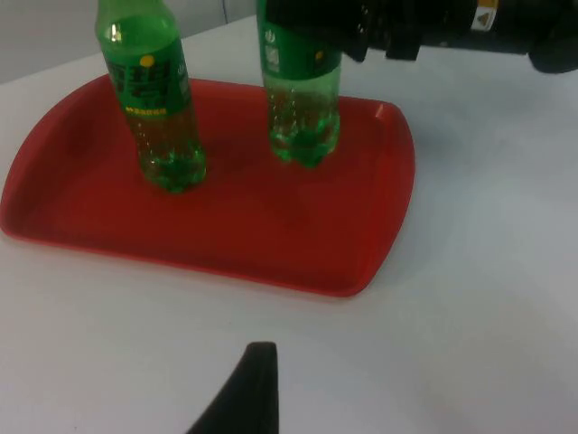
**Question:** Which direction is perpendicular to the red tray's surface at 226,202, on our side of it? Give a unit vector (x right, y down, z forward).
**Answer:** [-0.04, -0.65, -0.76]

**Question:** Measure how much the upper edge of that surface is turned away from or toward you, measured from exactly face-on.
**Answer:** away by 43 deg

